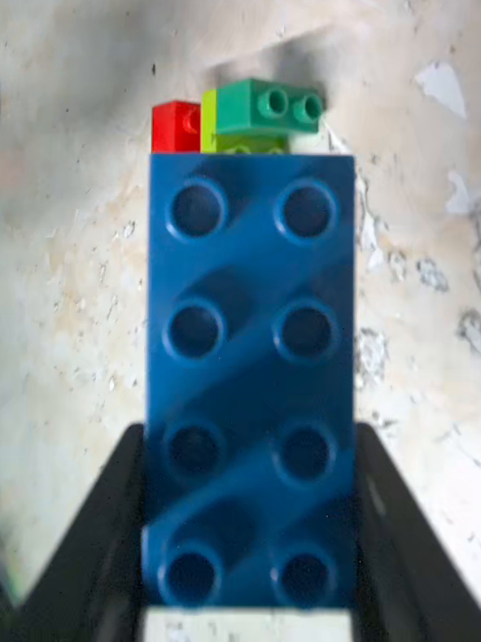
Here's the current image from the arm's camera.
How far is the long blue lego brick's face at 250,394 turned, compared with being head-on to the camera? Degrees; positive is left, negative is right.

-1

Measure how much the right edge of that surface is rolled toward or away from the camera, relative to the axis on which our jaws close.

0 deg.

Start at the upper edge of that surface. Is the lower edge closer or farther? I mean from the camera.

Farther.

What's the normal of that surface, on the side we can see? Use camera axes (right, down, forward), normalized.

x=0.00, y=0.19, z=-0.98

